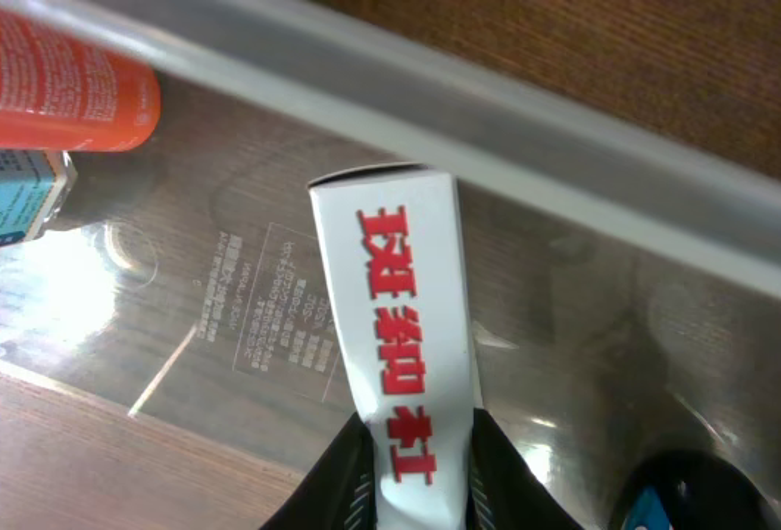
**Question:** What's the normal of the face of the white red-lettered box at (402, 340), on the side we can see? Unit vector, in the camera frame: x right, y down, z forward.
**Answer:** [-0.11, 0.23, -0.97]

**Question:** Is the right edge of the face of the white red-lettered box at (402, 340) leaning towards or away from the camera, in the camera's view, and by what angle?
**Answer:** towards by 5 degrees

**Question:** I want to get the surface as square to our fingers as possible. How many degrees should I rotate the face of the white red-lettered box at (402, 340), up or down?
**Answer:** turn it down by 13 degrees

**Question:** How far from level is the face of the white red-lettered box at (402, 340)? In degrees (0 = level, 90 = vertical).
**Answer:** 3 degrees

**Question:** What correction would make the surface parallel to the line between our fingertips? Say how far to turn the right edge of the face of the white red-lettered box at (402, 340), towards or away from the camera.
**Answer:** turn it away from the camera by 2 degrees

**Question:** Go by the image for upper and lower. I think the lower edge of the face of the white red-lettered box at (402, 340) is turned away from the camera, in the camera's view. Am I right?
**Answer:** yes

